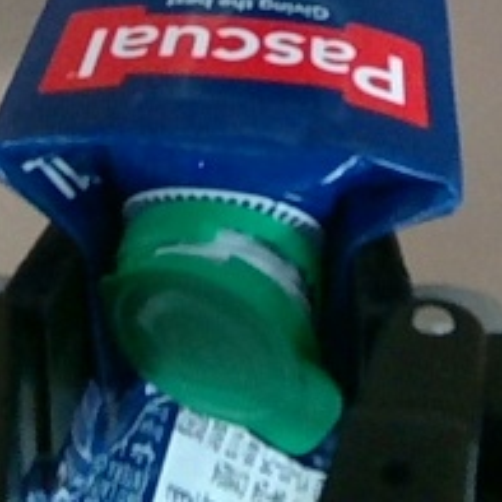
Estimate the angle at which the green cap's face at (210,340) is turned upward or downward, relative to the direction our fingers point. downward by 19°
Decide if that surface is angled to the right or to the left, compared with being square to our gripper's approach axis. to the left
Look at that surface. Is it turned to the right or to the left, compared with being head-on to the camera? to the left
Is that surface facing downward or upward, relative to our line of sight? downward
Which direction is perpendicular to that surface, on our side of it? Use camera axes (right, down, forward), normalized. (-0.31, 0.66, -0.69)
